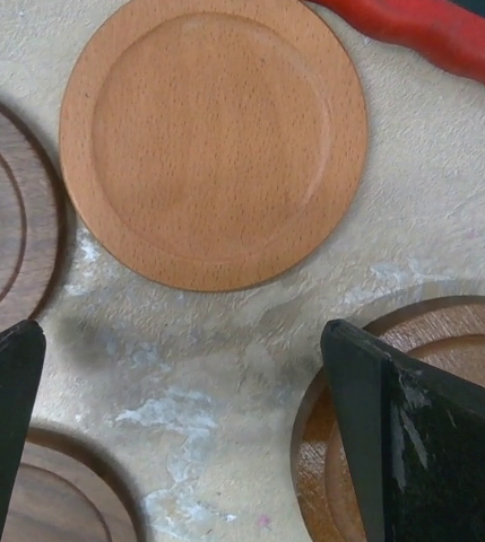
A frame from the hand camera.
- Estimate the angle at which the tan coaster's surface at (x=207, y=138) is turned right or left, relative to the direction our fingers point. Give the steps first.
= Normal (right, down, forward): (0.08, 0.17, -0.98)
Fingers: (-0.07, -0.77, 0.63)
Result: Left by 2°.
